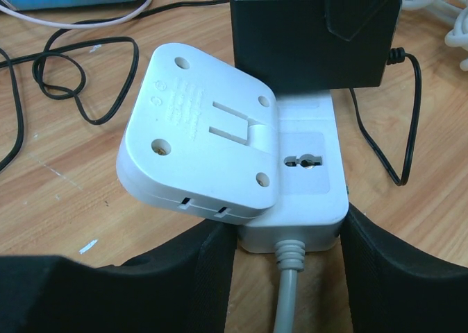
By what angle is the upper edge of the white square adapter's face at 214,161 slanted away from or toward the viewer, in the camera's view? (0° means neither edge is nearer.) away by 32 degrees
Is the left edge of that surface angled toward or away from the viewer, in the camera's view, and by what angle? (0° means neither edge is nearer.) toward by 28 degrees
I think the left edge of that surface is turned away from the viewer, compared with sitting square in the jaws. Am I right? no
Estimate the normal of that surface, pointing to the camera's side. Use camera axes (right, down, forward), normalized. (0.46, -0.48, -0.75)
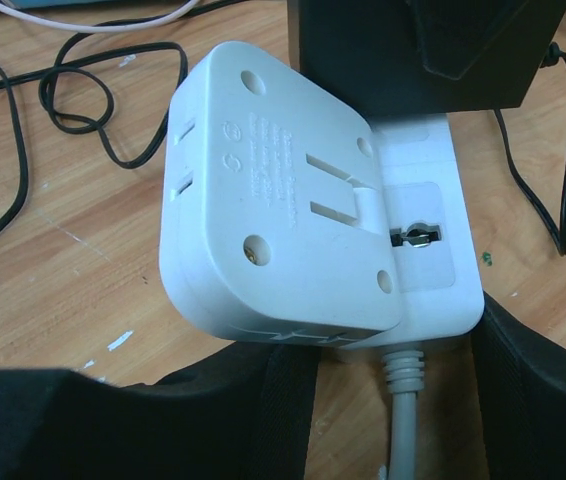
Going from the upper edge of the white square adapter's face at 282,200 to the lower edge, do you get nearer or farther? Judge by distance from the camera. nearer
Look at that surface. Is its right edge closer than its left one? no
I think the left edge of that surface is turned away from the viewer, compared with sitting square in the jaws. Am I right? no
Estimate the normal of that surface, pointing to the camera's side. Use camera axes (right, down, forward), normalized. (0.59, -0.39, -0.71)
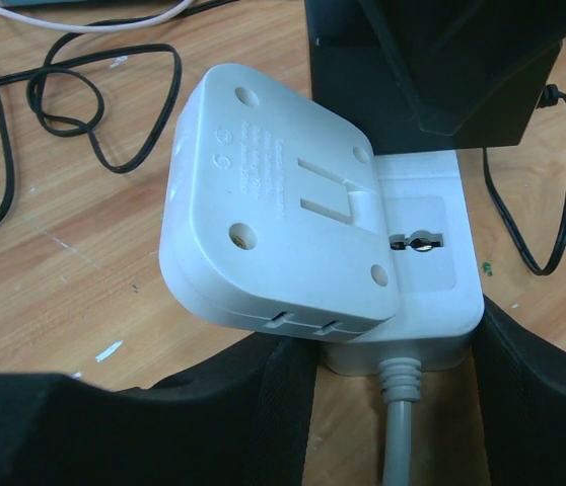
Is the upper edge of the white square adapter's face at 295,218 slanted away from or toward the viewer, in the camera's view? away
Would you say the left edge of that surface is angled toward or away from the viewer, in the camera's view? toward
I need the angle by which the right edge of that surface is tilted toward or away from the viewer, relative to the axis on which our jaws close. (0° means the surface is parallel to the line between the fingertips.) away by 42 degrees
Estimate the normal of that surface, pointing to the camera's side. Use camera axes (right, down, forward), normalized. (0.50, -0.49, -0.72)
